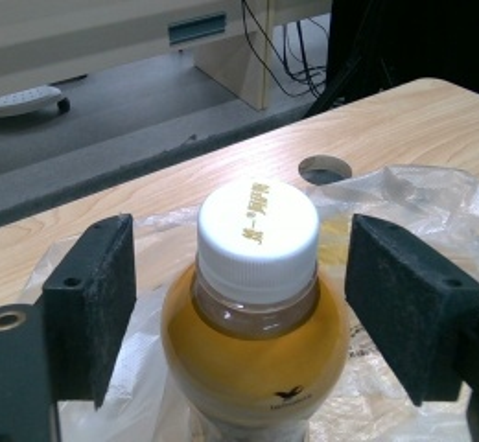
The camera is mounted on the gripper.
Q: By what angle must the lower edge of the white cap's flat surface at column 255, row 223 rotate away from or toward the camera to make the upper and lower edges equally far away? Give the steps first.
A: Normal (right, down, forward): (0.03, -0.69, -0.72)
Result: Turn it 43° away from the camera
